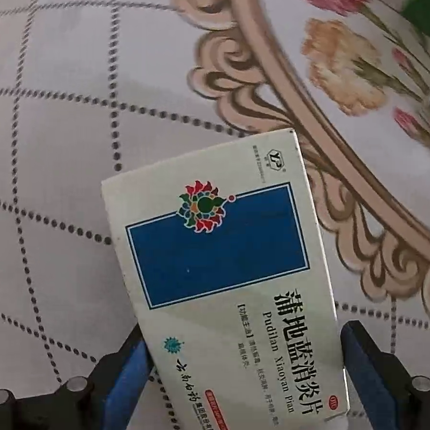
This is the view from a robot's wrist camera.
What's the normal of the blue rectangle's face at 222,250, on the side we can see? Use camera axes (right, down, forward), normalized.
x=-0.05, y=0.03, z=-1.00

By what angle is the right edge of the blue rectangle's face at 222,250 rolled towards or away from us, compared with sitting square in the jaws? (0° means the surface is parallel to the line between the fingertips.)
away by 3°

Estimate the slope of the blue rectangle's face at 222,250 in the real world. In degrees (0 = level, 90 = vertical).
3°

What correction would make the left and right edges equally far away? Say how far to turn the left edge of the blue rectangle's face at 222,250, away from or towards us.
turn it towards us by 1°

